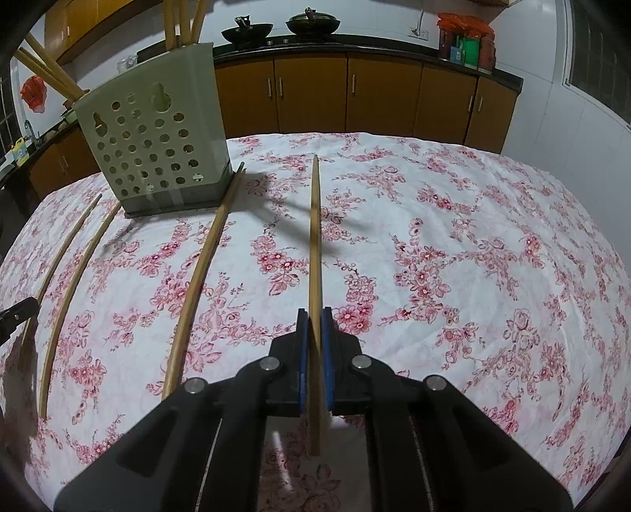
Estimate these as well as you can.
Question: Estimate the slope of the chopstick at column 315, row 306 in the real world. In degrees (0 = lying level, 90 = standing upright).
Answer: 1°

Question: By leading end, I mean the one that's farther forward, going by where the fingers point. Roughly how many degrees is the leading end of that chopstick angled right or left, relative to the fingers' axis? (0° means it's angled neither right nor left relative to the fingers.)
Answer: 0°

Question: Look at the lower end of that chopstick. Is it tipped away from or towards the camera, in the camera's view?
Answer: Towards the camera

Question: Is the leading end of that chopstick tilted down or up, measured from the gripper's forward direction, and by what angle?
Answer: 34° up

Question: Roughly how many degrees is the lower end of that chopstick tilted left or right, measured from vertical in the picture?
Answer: 0°

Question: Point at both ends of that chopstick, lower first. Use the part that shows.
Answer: column 316, row 455 and column 314, row 154

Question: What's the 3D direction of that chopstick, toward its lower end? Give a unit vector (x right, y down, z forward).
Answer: [0.00, 0.75, -0.66]

